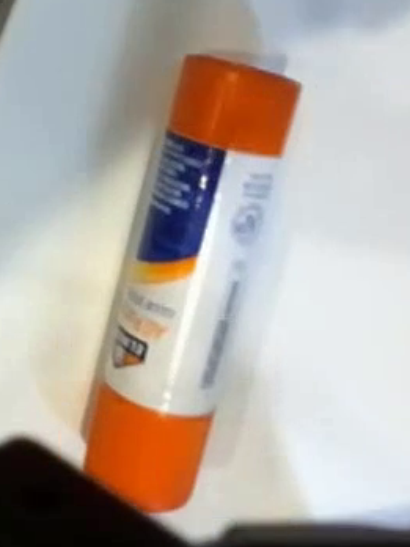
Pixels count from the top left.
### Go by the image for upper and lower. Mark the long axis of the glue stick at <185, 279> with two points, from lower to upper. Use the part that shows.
<129, 505> and <239, 61>

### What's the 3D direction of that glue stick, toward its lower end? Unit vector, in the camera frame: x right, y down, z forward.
[-0.24, 0.94, 0.26]

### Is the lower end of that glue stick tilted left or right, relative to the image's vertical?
left

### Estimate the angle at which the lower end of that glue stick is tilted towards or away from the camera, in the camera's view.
16 degrees away

